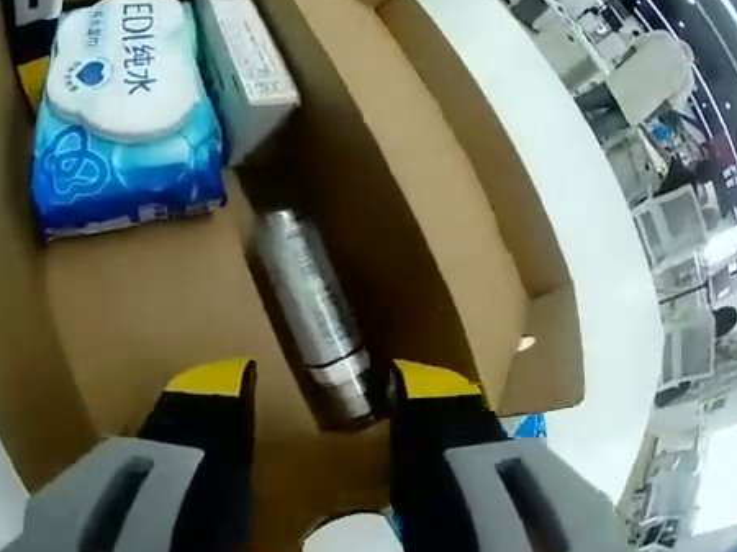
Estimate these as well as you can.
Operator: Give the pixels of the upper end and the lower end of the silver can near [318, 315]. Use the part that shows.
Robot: [274, 211] and [365, 417]
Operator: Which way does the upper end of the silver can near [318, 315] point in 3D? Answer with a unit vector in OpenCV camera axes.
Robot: [-0.41, -0.91, -0.01]
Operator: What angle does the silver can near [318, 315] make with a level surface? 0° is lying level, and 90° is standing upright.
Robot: 0°
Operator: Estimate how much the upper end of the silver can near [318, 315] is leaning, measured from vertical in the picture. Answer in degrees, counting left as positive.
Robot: 24
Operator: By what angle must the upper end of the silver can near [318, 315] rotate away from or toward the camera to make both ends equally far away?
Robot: turn it away from the camera by 4°
